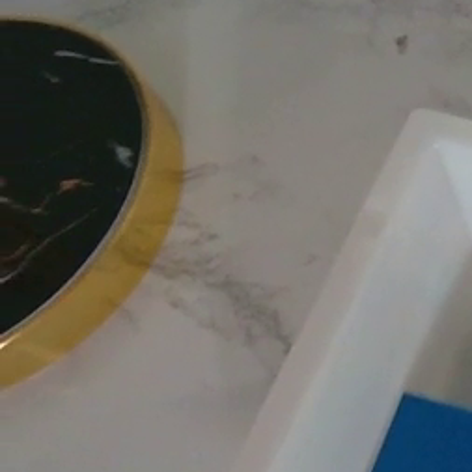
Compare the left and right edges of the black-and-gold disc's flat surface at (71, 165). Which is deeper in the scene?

Left

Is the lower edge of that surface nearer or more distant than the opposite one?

Nearer

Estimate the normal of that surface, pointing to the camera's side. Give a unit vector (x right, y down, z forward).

x=-0.42, y=-0.47, z=-0.77

